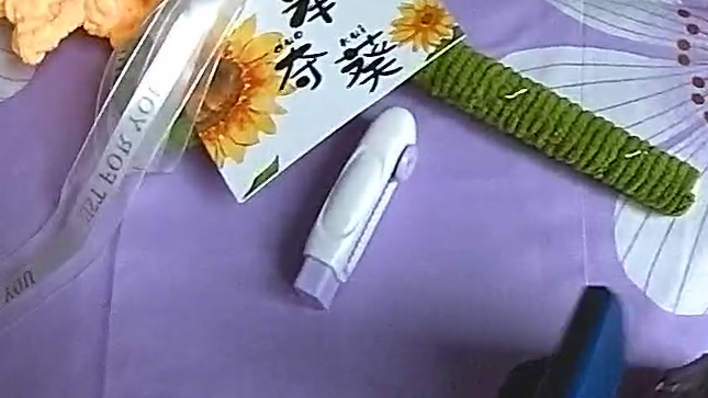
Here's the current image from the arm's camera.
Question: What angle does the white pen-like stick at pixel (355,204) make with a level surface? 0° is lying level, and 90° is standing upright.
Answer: 2°.

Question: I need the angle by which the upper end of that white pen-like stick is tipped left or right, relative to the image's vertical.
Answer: Right by 27°.

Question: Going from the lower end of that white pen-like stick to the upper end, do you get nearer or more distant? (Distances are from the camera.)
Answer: More distant.

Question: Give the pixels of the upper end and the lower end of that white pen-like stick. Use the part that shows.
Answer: (407,109) and (308,301)

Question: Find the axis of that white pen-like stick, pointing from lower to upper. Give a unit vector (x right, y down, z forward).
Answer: [0.48, -0.84, 0.25]

